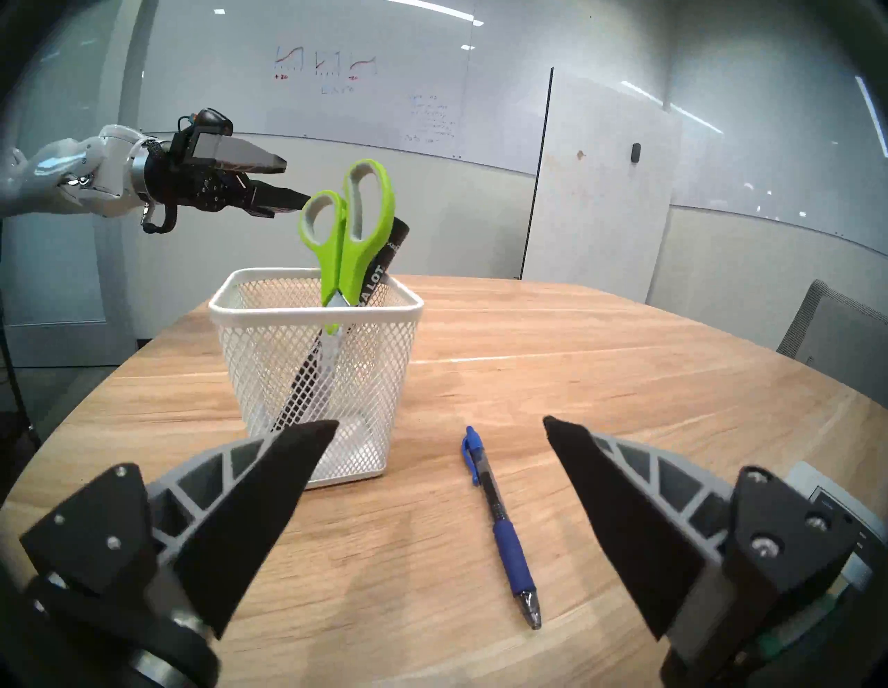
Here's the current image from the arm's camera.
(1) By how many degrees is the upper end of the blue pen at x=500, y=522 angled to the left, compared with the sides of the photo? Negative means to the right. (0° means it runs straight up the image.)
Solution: 20
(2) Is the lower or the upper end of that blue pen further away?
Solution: the upper end
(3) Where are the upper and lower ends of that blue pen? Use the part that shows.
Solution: x=466, y=427 and x=539, y=628
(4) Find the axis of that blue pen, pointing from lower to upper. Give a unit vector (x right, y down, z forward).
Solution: (-0.15, -0.36, 0.92)
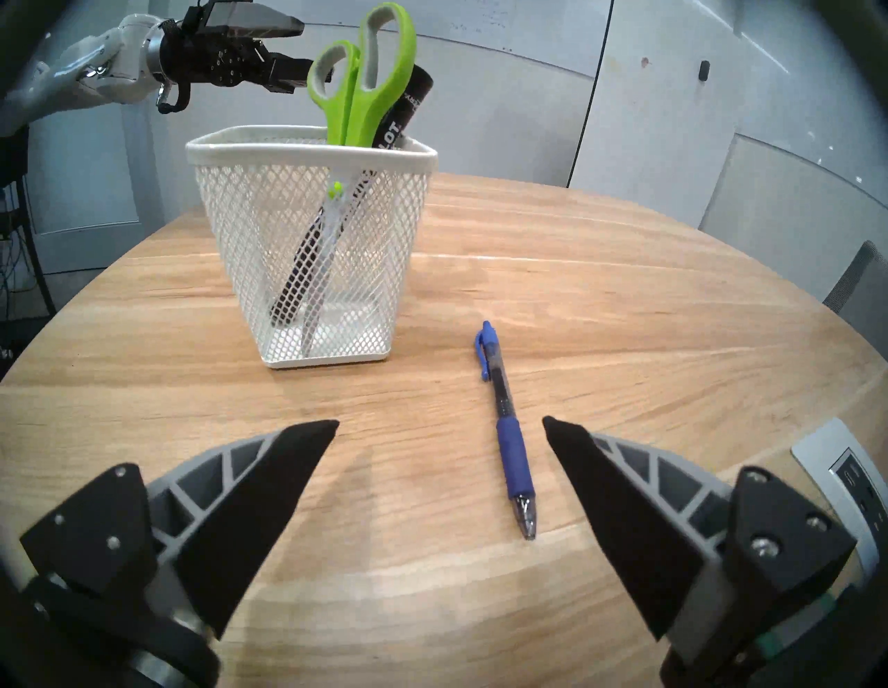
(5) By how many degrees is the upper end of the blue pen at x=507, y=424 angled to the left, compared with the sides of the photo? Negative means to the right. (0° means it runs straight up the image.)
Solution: 12
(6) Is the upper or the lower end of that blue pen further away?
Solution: the upper end
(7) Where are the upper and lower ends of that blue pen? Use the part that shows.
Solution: x=483, y=320 and x=531, y=539
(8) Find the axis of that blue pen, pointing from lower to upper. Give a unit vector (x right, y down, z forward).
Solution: (-0.03, -0.59, 0.81)
